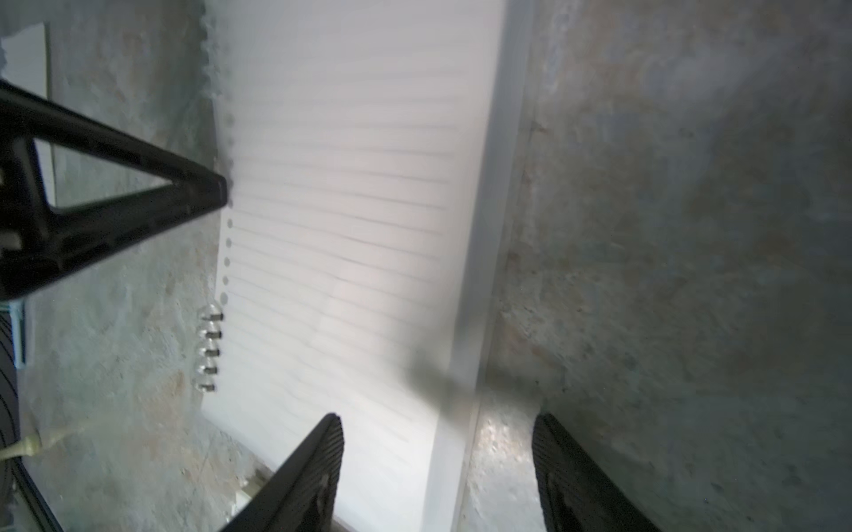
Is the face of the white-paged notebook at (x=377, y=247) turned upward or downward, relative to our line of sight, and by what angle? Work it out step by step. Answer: Normal (right, down, forward): x=-0.46, y=0.09, z=-0.89
Result: downward by 3°
